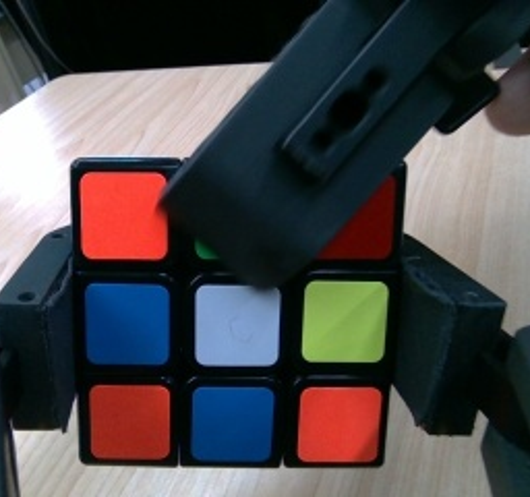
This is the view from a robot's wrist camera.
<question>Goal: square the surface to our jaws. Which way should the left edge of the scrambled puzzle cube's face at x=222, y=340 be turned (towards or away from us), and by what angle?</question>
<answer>Turn it towards us by 1°.</answer>
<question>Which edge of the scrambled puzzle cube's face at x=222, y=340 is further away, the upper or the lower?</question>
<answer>Lower.</answer>
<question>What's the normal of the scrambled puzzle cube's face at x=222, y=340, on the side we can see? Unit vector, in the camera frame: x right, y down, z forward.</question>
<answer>x=0.17, y=0.12, z=-0.98</answer>
